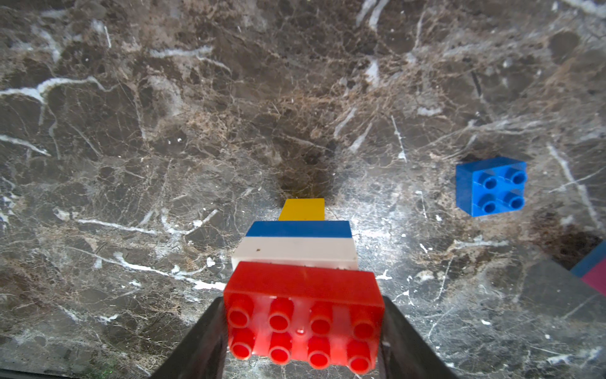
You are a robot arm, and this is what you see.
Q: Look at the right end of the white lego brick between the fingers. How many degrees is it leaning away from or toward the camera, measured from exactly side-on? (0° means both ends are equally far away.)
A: toward the camera by 3 deg
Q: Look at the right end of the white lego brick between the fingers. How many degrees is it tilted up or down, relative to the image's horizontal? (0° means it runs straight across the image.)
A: down by 2 deg
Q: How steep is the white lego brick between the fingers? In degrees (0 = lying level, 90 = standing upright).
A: 3 deg
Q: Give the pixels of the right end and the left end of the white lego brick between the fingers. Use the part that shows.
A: (357, 254) and (232, 249)
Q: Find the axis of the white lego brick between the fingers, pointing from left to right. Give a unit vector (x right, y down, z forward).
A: (1.00, 0.03, -0.02)
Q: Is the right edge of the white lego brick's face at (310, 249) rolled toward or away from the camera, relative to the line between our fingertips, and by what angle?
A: away from the camera by 2 deg
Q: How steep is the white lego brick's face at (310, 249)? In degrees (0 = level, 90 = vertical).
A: 88 deg
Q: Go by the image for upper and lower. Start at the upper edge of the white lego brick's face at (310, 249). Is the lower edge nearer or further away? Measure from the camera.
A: nearer
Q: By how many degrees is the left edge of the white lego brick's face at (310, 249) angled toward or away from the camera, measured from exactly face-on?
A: toward the camera by 5 deg
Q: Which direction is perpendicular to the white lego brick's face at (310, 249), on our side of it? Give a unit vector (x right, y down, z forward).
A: (0.03, -0.94, -0.35)
